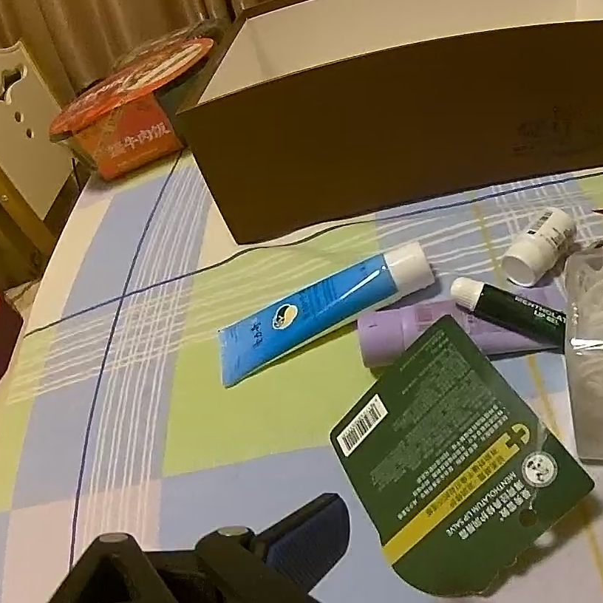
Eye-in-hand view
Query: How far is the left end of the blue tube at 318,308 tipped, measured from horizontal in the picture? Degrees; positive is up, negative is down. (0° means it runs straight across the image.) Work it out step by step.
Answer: Ends: left 212,363; right 426,258
Result: -26
